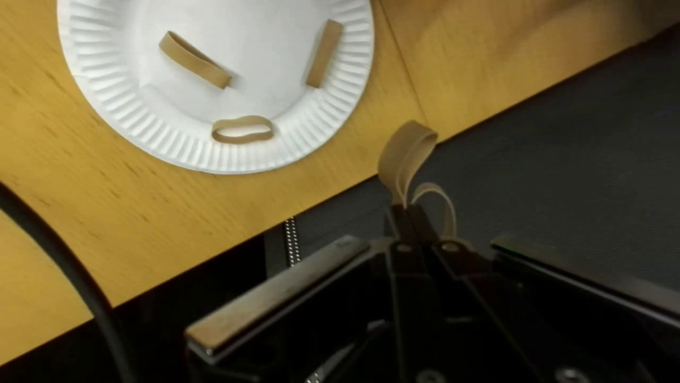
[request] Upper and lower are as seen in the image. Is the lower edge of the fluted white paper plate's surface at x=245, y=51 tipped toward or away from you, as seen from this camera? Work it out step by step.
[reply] Normal (right, down, forward): (0.18, 0.63, -0.76)
Result: away
